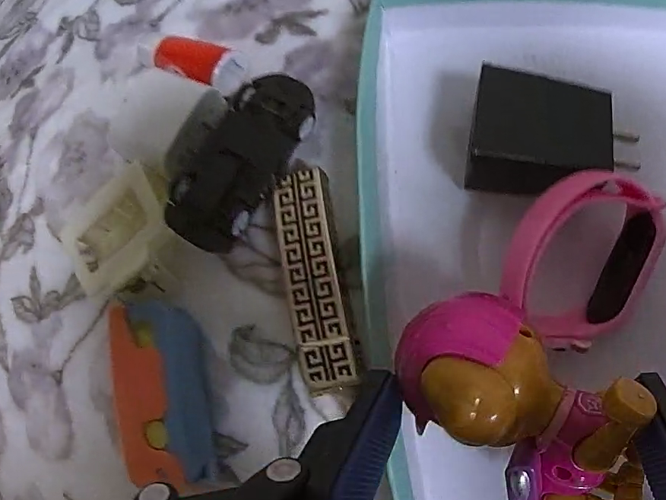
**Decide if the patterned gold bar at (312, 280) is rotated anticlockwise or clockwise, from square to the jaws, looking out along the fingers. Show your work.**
Ends: upper (293, 168); lower (338, 391)
Axis, lower to upper (right, down, forward): (-0.20, -0.93, 0.31)
Fingers: (0.35, -0.25, 0.90)
Result: Anticlockwise

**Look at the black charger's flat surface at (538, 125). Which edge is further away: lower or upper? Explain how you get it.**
Normal (right, down, forward): (-0.15, -0.26, -0.95)
Result: Upper

